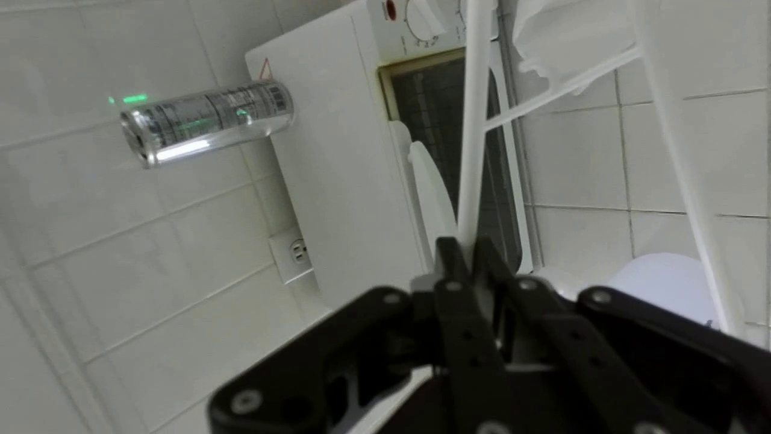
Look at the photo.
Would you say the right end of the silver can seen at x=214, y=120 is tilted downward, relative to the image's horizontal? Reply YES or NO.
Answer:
NO
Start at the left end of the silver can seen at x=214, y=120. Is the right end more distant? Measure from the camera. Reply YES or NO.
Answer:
YES
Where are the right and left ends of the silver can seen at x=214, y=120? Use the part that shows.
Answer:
x=291, y=100 and x=127, y=142
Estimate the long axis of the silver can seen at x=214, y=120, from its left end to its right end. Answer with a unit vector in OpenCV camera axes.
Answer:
[0.72, -0.37, 0.58]
